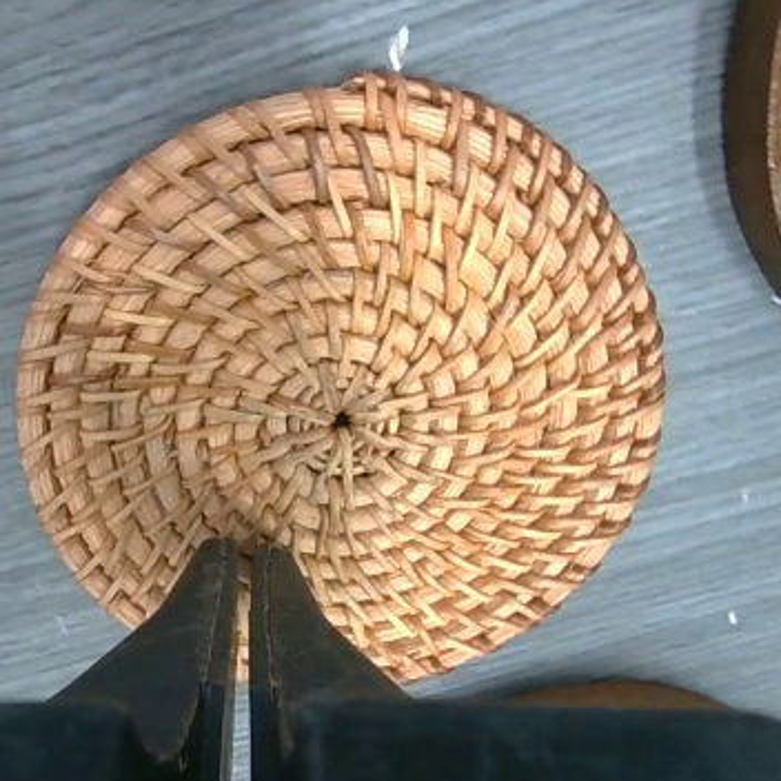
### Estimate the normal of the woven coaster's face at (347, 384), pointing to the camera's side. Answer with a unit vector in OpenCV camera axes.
(0.18, 0.28, -0.94)

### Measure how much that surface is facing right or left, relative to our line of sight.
8 degrees right

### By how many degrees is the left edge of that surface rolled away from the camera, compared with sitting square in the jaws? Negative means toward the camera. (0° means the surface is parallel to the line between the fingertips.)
-1

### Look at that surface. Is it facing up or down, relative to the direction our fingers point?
up

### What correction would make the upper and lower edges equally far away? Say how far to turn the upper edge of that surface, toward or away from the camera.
turn it 16 degrees away from the camera

